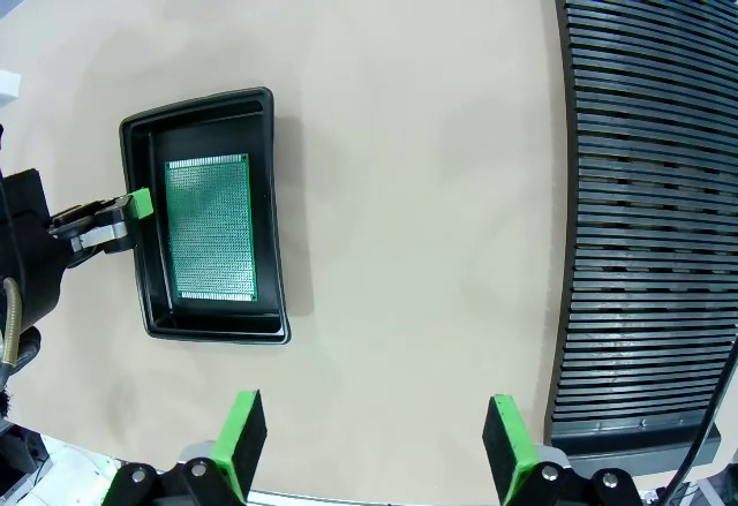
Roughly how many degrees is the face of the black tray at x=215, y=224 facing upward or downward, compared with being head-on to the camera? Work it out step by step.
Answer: Normal (right, down, forward): [-0.13, 0.20, -0.97]
Result: downward by 9 degrees
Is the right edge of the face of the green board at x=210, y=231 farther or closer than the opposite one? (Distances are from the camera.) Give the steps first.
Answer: Normal (right, down, forward): [-0.13, 0.20, -0.97]
Result: closer
